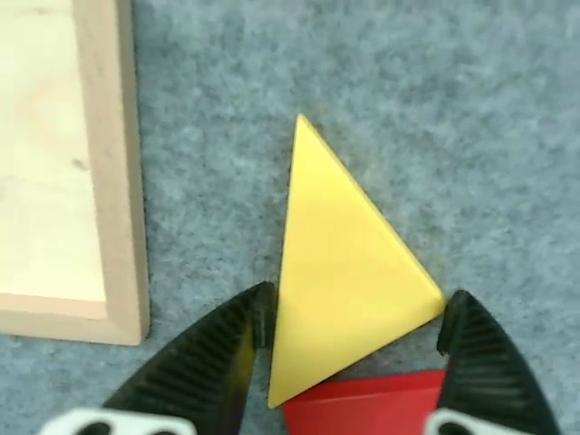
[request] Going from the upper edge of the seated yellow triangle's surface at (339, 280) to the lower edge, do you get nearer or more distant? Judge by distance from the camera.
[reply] More distant.
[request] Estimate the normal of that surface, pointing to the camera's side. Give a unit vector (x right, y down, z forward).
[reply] (-0.07, 0.36, -0.93)
